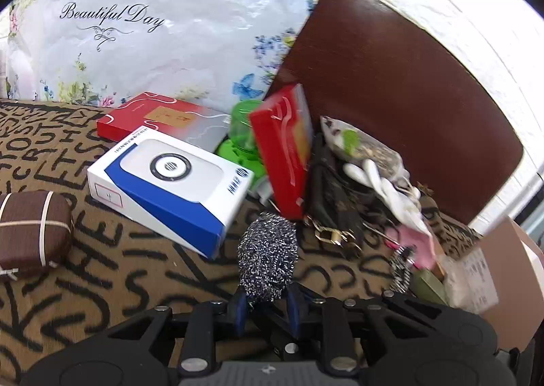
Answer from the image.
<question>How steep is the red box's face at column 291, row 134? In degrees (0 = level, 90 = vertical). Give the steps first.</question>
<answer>Normal (right, down, forward): (0.92, -0.10, -0.37)
Up: (0.37, -0.70, -0.61)
Result: 50 deg</answer>
